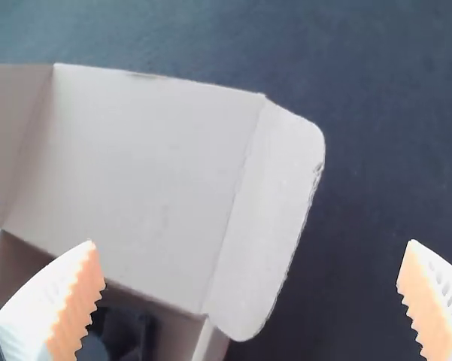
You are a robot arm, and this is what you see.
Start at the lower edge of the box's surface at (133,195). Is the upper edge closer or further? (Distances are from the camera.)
Further.
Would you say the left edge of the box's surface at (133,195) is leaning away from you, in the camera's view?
Yes.
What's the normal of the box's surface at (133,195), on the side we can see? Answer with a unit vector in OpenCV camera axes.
(-0.20, -0.21, -0.96)
